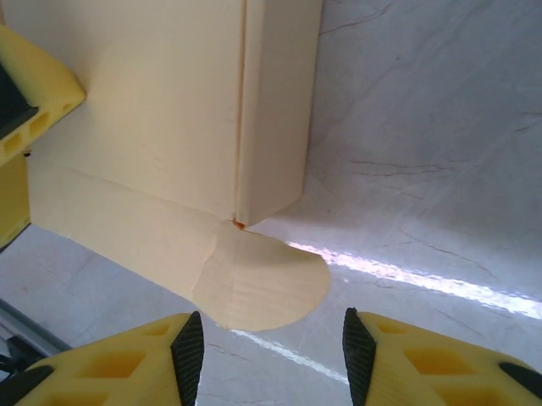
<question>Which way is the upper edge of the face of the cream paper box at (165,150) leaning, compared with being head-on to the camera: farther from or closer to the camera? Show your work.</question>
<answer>Normal (right, down, forward): [-0.51, 0.23, -0.83]
Result: Closer to the camera</answer>
